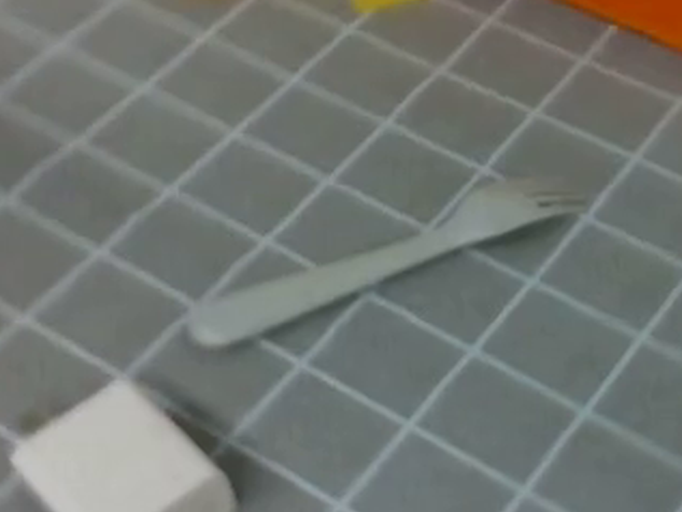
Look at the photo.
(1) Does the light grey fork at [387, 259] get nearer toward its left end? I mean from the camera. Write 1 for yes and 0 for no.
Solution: 1
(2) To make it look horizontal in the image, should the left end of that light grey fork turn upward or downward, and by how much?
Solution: turn it up by 23 degrees
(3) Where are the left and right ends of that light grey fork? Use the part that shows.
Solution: [194, 342] and [576, 177]
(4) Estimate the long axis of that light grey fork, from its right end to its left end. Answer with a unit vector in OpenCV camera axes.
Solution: x=-0.90, y=0.39, z=-0.20
